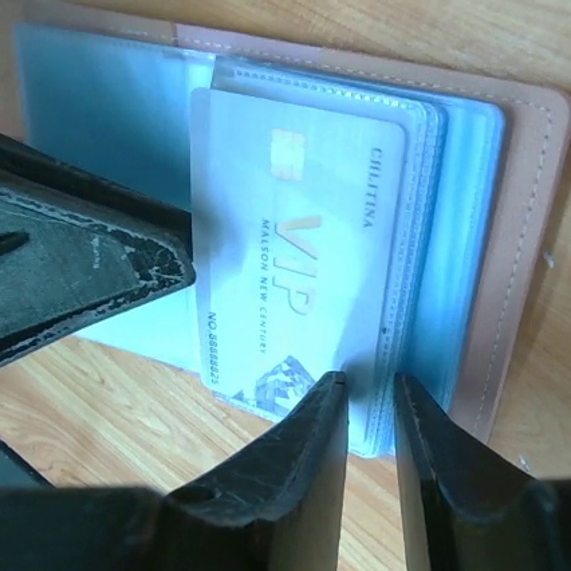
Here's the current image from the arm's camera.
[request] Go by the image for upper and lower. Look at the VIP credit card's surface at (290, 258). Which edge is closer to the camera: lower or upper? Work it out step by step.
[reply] Normal (right, down, forward): [-0.54, 0.30, -0.78]
Result: the upper edge
